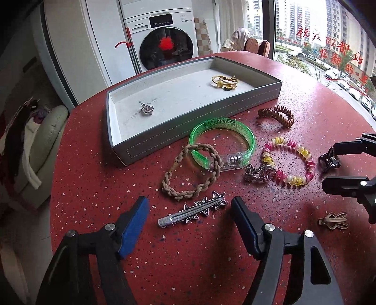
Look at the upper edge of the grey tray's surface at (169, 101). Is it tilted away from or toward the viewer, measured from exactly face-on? Away.
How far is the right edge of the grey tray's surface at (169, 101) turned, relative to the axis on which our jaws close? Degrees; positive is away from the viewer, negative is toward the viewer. -8
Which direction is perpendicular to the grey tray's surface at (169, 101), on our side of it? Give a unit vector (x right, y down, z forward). x=-0.13, y=-0.64, z=-0.76
